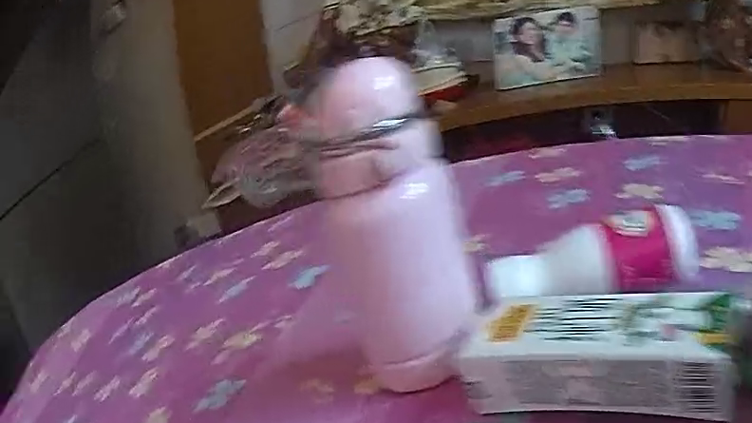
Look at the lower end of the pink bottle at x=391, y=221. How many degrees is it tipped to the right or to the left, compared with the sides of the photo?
Right by 13 deg

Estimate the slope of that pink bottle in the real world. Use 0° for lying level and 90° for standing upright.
84 deg

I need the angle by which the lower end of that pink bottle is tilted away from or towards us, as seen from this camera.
Away by 13 deg

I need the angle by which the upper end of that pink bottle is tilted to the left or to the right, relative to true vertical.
Right by 2 deg

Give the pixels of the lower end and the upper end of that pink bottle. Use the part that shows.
x=436, y=384 and x=364, y=57

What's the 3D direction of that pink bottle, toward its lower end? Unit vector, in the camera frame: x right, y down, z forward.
x=0.29, y=0.94, z=0.18

